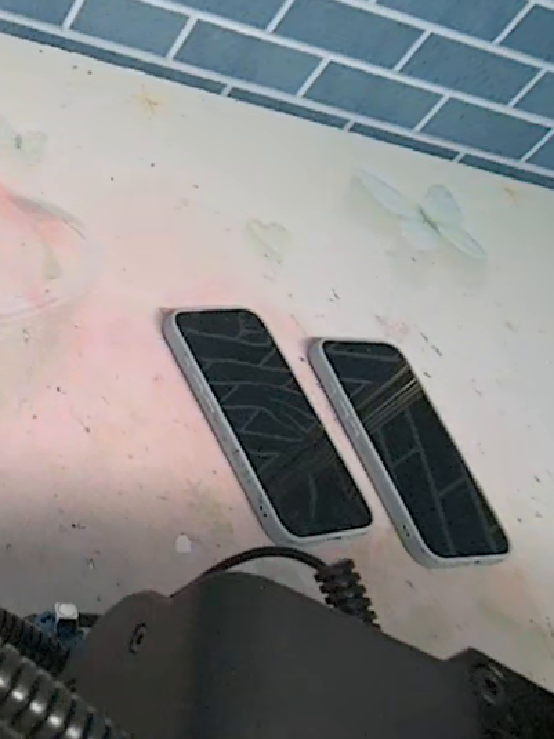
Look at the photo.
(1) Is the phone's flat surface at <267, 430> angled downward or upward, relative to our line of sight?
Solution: Upward
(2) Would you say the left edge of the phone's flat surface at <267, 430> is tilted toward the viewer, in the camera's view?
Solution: Yes
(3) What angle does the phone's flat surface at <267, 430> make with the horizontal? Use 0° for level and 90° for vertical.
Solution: 1°
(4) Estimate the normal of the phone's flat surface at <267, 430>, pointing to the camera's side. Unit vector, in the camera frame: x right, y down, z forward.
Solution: x=0.58, y=-0.59, z=-0.56
